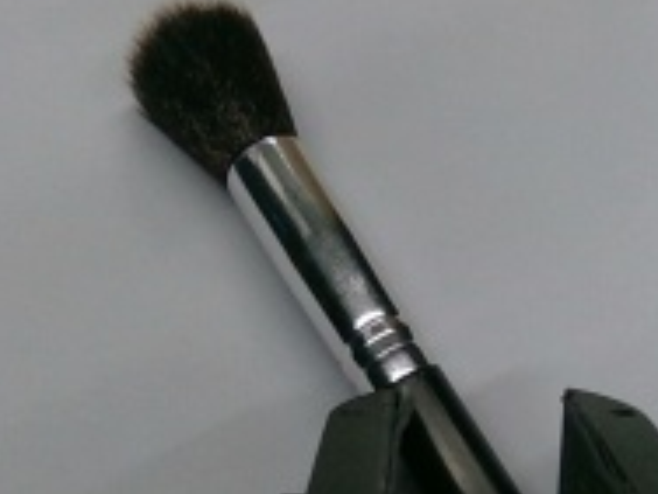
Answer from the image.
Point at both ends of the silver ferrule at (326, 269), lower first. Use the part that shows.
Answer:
(397, 381) and (250, 149)
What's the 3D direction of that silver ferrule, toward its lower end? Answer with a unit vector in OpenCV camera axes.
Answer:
(0.49, 0.75, -0.45)
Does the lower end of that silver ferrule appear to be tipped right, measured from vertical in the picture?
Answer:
Yes.
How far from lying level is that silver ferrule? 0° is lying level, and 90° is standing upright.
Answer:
4°.
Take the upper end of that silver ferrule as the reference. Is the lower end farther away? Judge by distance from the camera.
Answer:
No.
